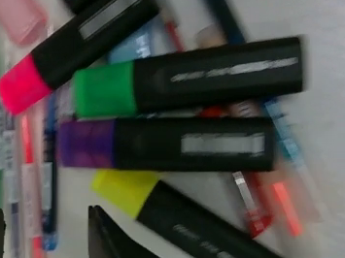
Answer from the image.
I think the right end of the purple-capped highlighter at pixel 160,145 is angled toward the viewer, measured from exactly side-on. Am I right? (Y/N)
Y
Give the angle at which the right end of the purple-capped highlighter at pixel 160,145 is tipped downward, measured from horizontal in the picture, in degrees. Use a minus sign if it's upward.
1
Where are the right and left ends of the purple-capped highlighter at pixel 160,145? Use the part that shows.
275,147 and 58,144
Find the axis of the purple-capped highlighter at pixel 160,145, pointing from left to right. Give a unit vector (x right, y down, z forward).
(0.98, 0.01, -0.20)
